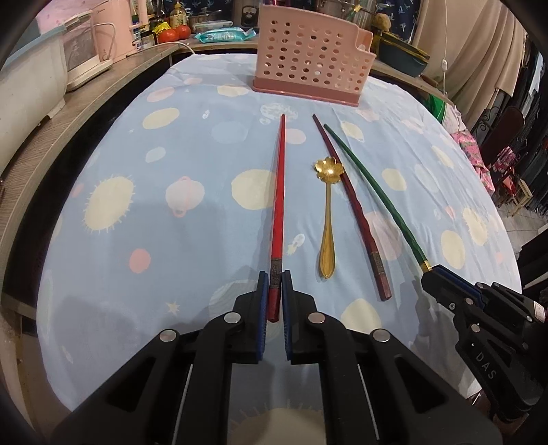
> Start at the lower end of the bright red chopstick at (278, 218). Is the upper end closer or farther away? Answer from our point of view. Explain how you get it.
Ends: upper (283, 114); lower (273, 322)
Axis, lower to upper (right, down, forward): (0.05, -0.82, 0.58)
Result: Farther away.
